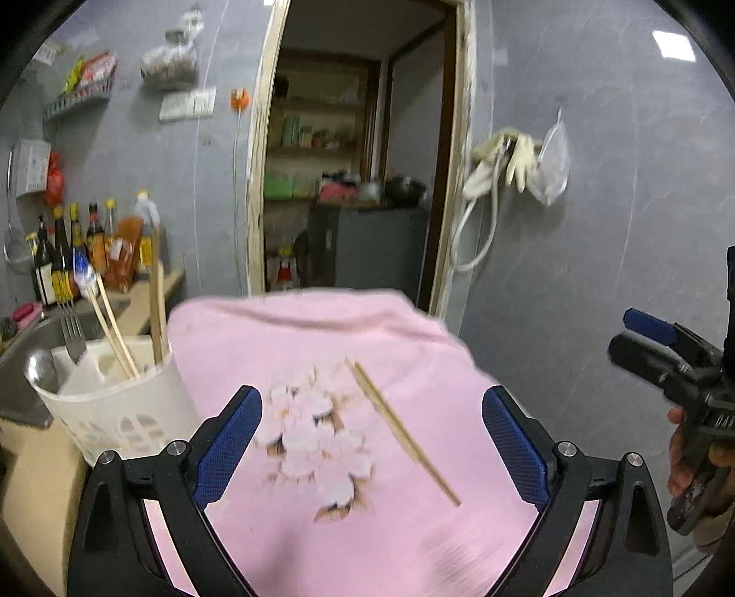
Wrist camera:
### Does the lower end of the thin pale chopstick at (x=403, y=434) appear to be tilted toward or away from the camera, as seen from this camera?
toward

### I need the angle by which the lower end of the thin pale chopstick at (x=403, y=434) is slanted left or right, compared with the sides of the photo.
right by 37 degrees

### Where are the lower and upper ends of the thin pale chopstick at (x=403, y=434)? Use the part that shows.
(x=460, y=505) and (x=348, y=359)

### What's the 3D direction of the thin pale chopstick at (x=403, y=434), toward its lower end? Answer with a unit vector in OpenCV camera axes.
(0.44, 0.38, -0.81)

